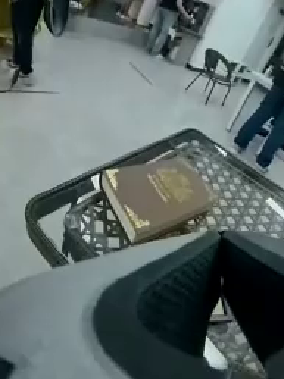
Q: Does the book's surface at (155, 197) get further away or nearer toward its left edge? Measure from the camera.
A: nearer
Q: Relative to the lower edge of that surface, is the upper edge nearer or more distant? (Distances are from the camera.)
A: more distant
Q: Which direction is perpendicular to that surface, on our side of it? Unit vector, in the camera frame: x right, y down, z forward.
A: [0.25, -0.65, -0.72]
